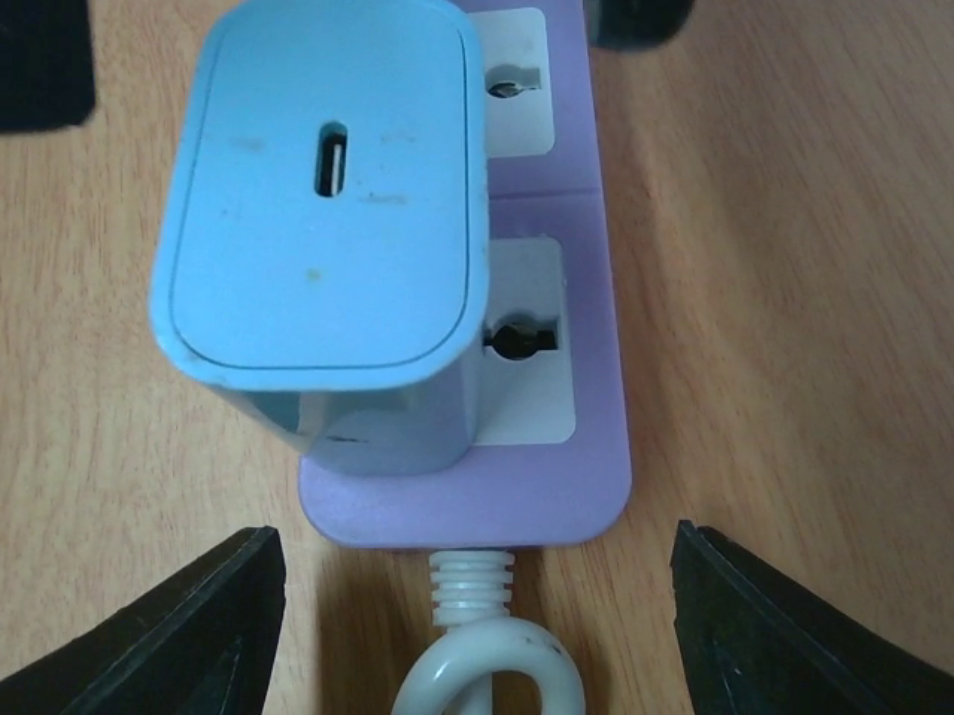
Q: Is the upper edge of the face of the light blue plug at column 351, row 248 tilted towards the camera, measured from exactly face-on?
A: No
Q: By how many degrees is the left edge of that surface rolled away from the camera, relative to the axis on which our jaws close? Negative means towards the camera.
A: 0
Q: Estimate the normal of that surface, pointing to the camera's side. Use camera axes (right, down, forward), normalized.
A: (0.00, -0.34, -0.94)
